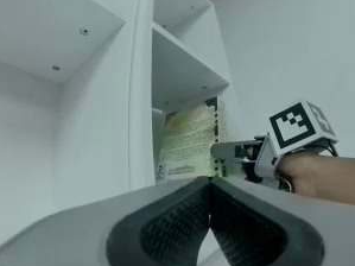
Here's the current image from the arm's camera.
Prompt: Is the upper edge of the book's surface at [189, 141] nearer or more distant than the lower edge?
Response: More distant.

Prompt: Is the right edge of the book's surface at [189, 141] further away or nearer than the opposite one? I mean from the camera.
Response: Nearer.

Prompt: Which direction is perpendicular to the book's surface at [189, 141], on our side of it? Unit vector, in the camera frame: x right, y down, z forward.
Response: x=-0.66, y=-0.36, z=-0.66

